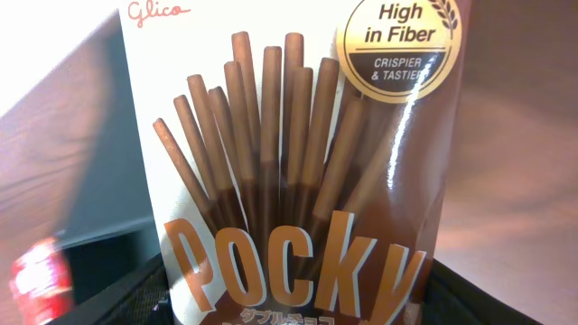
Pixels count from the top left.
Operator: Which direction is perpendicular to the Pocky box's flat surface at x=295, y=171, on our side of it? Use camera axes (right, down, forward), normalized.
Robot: x=-0.16, y=0.19, z=-0.97
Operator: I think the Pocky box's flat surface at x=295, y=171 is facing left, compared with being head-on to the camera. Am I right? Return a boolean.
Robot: True
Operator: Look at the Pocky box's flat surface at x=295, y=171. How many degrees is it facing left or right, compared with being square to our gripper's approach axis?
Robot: 10° left.
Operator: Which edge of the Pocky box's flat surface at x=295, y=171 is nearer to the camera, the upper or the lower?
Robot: The upper edge.
